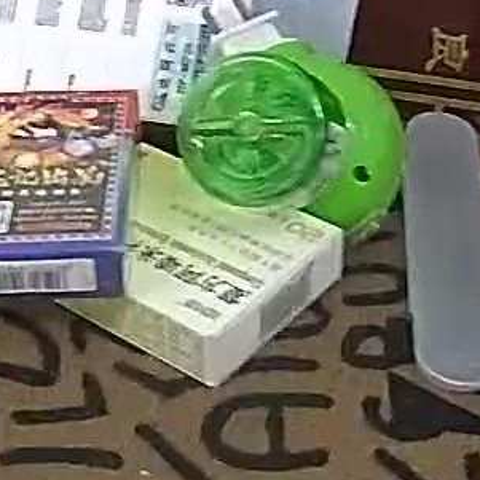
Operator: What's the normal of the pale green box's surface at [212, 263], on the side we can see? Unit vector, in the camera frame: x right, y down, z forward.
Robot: x=0.02, y=-0.80, z=-0.60
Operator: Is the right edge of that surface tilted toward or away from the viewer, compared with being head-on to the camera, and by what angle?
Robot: Away from the viewer by 1°
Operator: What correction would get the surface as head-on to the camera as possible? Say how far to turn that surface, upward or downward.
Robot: Turn it downward by 52°
